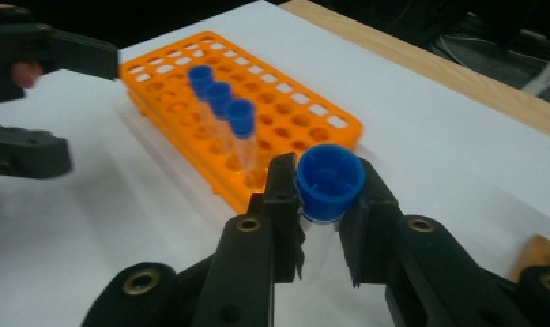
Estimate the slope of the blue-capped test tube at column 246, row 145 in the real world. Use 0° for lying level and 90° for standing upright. 83 degrees
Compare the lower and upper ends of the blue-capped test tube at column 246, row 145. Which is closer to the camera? the upper end
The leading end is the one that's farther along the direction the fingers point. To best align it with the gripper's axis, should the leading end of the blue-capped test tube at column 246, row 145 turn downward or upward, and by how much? turn it upward by 51 degrees
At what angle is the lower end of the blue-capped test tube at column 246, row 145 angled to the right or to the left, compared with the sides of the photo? to the right by 13 degrees
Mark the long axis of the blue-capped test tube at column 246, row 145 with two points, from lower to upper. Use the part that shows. column 257, row 191 and column 236, row 99
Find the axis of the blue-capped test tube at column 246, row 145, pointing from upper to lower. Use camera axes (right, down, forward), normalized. x=0.06, y=0.54, z=0.84
